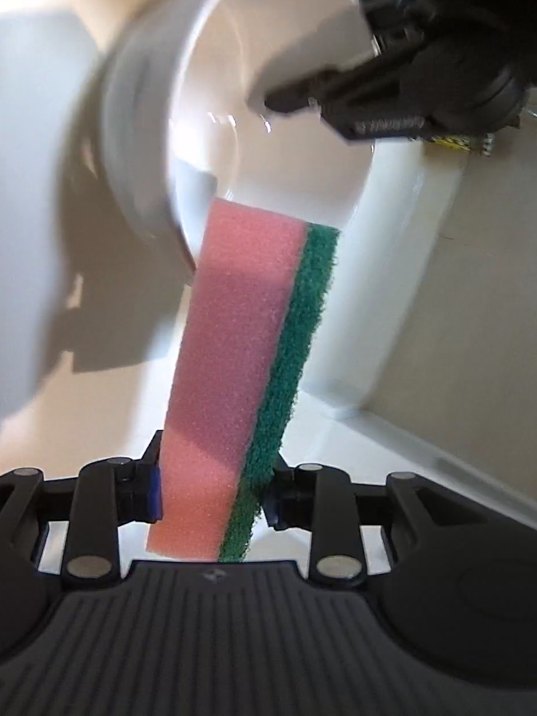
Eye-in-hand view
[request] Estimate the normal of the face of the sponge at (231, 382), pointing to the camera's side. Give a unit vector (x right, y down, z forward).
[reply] (0.03, 0.20, -0.98)
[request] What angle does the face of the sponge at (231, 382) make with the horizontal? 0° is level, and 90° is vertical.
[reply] 57°
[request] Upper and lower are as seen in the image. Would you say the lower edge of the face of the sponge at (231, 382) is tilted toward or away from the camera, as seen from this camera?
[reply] Away
